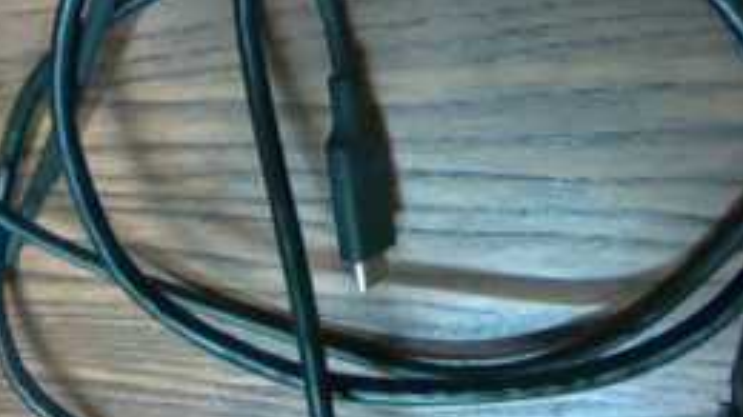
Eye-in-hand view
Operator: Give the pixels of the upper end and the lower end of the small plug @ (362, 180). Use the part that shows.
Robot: (351, 73) and (373, 291)
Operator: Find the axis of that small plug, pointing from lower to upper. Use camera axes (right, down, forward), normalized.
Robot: (-0.09, -0.93, -0.35)
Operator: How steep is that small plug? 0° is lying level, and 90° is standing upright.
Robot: 8 degrees
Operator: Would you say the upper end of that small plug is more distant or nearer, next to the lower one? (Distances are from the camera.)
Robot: nearer
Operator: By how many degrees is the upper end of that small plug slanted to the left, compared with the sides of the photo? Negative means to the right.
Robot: 6
